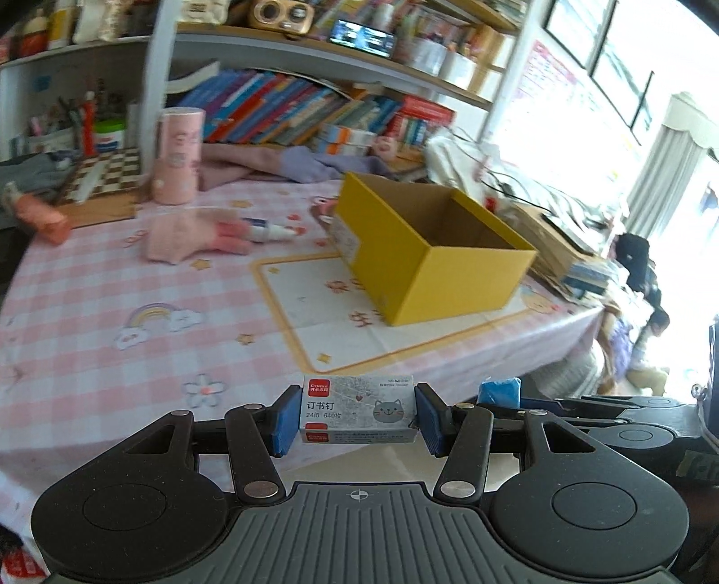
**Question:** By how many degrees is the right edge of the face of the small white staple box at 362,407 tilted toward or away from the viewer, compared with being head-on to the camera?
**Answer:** 1° toward the viewer

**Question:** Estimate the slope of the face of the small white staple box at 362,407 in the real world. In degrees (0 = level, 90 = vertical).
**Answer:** 18°

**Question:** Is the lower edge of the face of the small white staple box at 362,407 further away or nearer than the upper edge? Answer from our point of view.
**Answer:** nearer

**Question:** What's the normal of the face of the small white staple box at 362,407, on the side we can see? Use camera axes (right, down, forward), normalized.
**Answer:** x=-0.02, y=-0.74, z=-0.68

